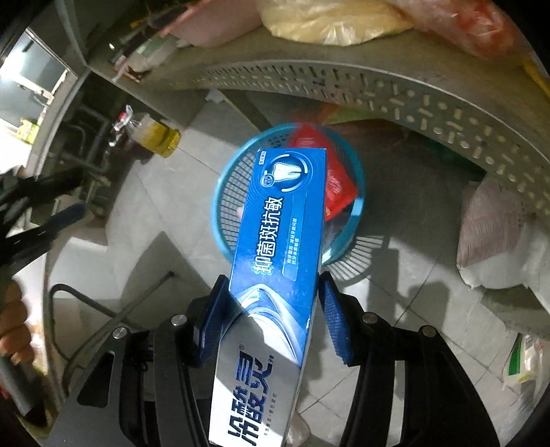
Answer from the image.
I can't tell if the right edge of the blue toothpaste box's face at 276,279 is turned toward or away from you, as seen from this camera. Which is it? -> Toward me.
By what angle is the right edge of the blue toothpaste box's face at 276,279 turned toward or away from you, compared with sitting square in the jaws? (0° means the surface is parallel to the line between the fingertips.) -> 12° toward me.
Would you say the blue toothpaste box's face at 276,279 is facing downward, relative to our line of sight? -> Nope.
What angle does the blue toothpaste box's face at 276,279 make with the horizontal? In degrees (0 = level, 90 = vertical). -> 18°.
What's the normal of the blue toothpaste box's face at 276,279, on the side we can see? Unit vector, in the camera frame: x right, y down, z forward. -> [-0.20, -0.38, -0.90]
